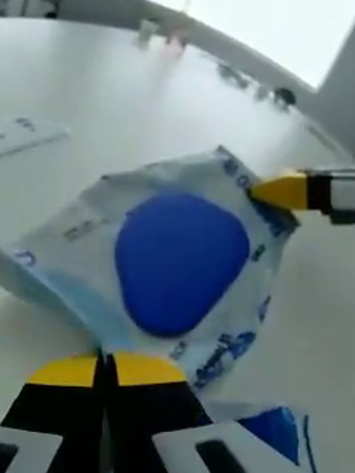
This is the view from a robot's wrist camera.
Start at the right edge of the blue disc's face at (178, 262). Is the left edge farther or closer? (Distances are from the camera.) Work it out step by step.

Normal (right, down, forward): [0.51, -0.48, -0.72]
Result: closer

